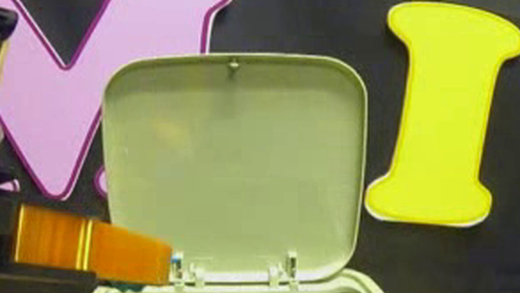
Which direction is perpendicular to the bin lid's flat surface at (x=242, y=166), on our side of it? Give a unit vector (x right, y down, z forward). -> (0.04, 0.15, -0.99)
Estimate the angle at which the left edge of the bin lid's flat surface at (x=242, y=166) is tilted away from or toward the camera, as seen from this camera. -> Toward by 1°
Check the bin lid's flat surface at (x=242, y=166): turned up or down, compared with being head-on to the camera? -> Down
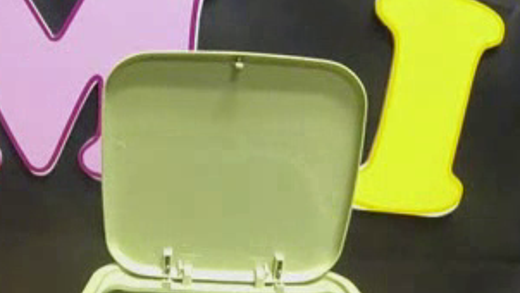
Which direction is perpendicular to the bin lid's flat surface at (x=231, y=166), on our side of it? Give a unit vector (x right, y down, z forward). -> (0.10, 0.26, -0.96)
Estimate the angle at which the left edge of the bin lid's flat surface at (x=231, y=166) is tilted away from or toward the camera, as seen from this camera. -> Toward by 3°
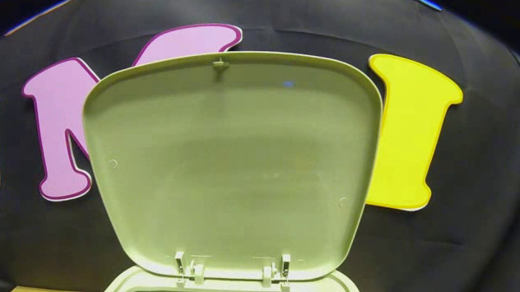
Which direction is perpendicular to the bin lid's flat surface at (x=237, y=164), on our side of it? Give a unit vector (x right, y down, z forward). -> (-0.02, 0.19, -0.98)
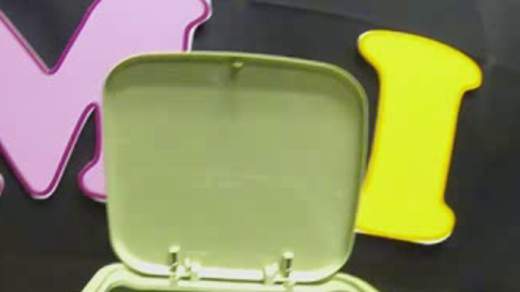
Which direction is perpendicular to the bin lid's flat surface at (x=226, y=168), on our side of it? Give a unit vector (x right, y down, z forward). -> (0.14, 0.09, -0.99)
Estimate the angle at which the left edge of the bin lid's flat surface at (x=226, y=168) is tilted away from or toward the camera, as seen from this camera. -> Toward by 4°
